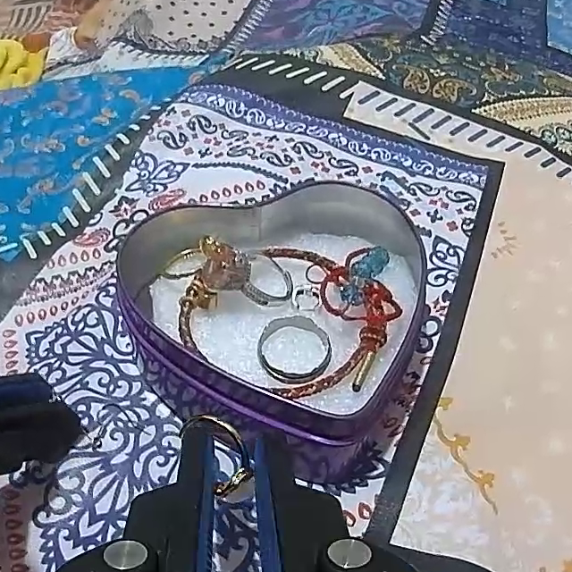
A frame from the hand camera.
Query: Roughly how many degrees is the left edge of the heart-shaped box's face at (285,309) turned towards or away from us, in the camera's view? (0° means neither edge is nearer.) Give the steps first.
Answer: Normal (right, down, forward): [0.03, -0.63, -0.78]
Result: 2 degrees towards.
